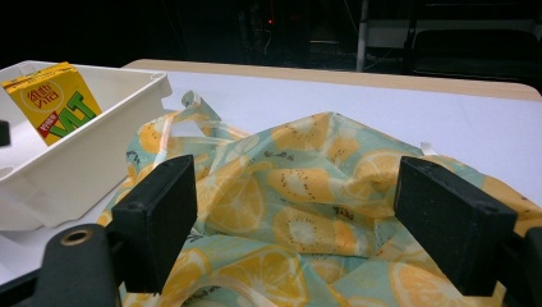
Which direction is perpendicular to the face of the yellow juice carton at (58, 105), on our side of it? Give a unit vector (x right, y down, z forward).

x=0.85, y=0.22, z=-0.47

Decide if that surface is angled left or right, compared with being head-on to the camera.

Right.

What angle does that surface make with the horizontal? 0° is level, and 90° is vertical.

88 degrees.

